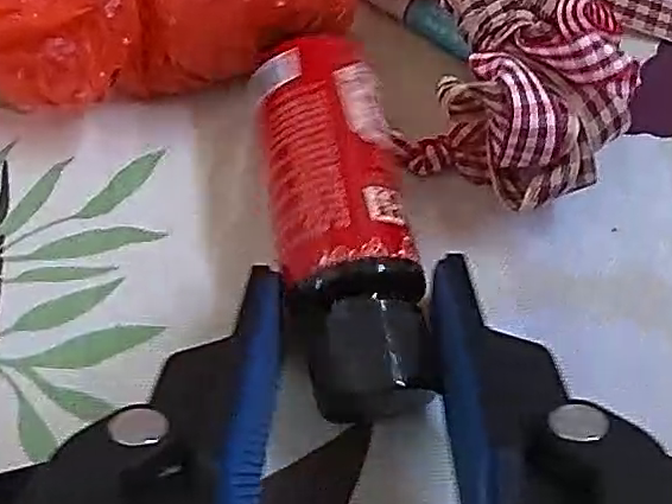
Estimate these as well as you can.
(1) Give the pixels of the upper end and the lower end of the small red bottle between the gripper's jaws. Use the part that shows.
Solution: (301,38) and (382,417)
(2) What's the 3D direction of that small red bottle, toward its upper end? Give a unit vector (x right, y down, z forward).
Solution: (-0.18, -0.90, 0.39)
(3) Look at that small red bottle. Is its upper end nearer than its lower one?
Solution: no
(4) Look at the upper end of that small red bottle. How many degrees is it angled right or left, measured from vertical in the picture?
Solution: 12 degrees left
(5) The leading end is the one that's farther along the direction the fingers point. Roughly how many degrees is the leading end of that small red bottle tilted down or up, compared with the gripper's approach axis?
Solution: 40 degrees up
